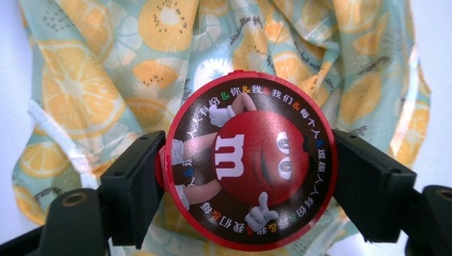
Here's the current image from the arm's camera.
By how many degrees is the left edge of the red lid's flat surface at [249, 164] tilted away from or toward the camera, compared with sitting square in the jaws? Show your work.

Normal (right, down, forward): x=0.07, y=-0.03, z=-1.00
Line between the fingertips: x=1.00, y=0.01, z=0.01
Result: Toward by 3 deg.

